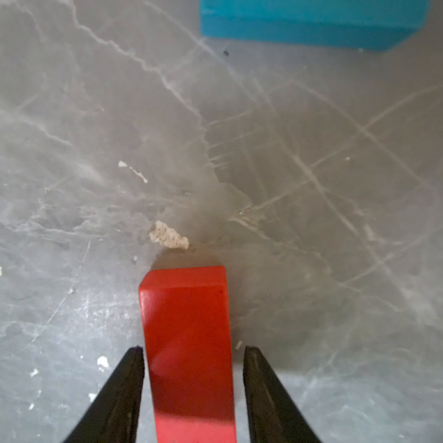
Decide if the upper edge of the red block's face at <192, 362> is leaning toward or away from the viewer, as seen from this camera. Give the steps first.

Normal (right, down, forward): [0.08, 0.19, -0.98]
Result: toward the viewer

